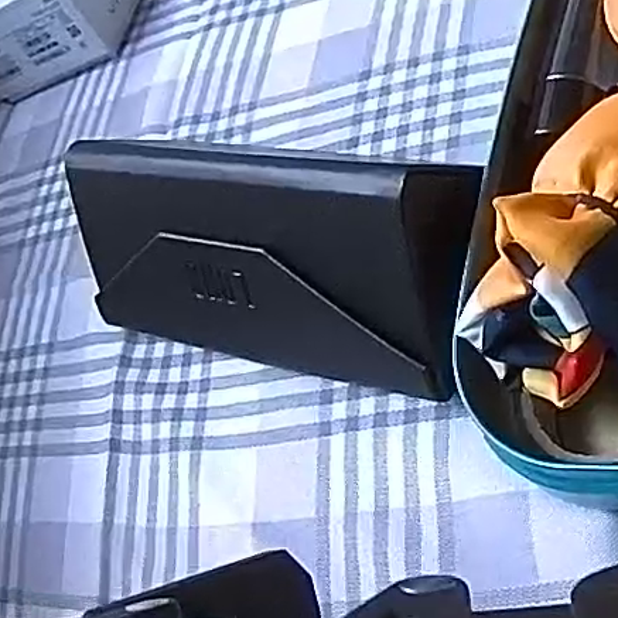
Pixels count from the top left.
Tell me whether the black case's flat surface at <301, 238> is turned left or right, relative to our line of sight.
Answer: Left.
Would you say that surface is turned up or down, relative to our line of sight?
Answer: Down.
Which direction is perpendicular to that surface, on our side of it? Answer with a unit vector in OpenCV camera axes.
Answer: (-0.65, 0.42, -0.64)
